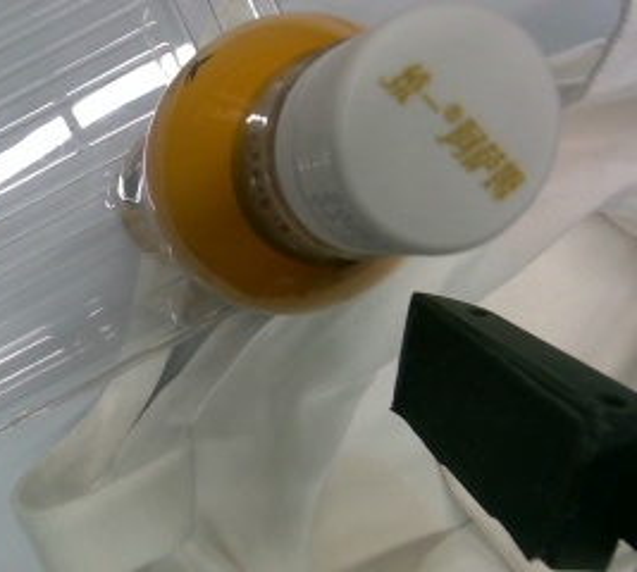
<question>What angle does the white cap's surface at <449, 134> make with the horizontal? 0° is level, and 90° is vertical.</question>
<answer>3 degrees</answer>
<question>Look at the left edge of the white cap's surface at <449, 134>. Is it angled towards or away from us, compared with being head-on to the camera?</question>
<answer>towards us</answer>
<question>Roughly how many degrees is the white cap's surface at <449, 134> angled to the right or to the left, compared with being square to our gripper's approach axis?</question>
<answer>2 degrees to the right</answer>
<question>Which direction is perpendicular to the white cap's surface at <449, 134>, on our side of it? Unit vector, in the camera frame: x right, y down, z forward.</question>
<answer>[0.37, 0.13, -0.92]</answer>
